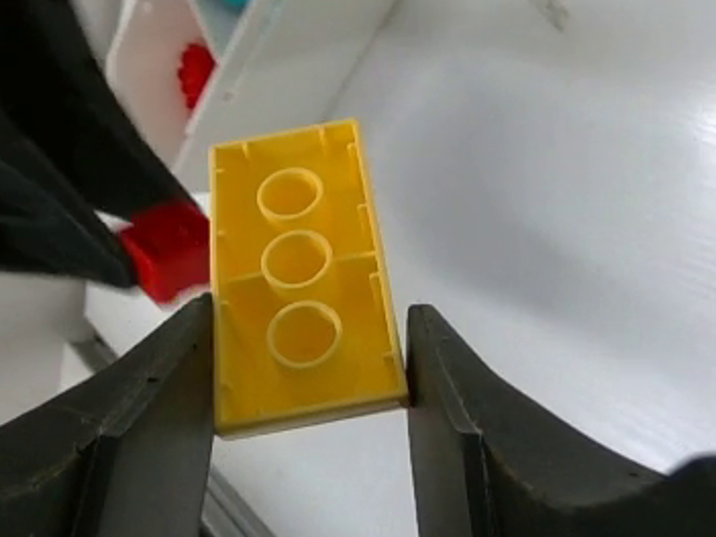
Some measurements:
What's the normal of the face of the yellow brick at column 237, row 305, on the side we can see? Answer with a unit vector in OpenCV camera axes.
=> x=-0.17, y=-0.55, z=-0.82
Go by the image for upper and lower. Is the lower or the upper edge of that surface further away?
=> The upper edge
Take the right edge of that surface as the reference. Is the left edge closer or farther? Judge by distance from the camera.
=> Farther
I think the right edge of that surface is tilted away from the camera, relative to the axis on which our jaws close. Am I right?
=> No
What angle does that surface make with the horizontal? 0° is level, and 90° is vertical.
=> 51°
